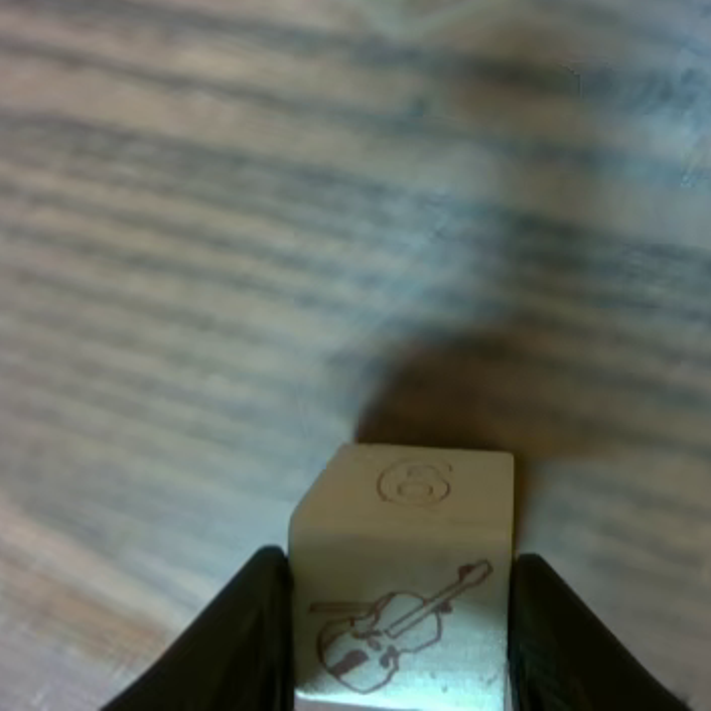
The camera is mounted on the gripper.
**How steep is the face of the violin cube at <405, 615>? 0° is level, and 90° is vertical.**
10 degrees

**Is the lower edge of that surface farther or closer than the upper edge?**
Farther

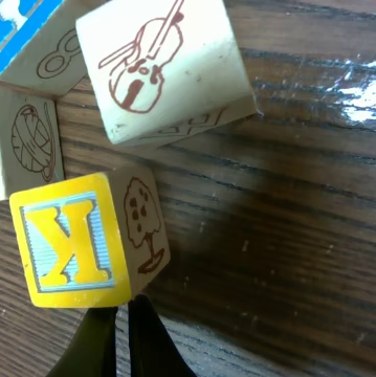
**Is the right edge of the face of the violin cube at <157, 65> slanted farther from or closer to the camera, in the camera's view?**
Closer to the camera

